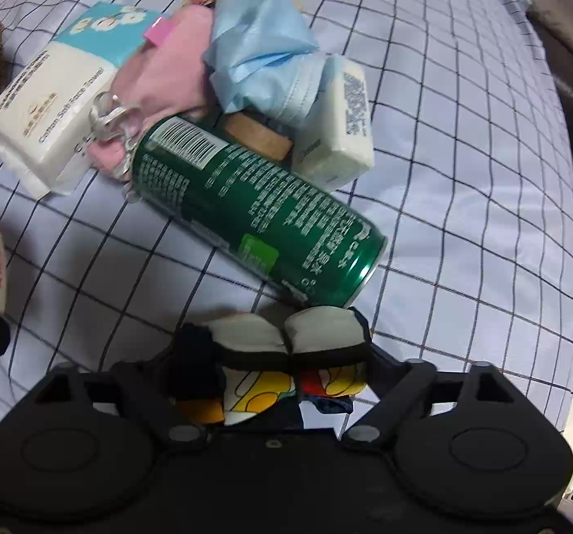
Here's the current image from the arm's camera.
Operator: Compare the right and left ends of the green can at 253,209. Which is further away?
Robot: Left
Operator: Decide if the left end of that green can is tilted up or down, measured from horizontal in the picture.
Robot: Up
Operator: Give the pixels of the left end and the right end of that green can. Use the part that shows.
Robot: 138,142 and 366,281
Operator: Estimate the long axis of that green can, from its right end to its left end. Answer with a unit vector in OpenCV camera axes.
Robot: x=-0.84, y=-0.54, z=0.09
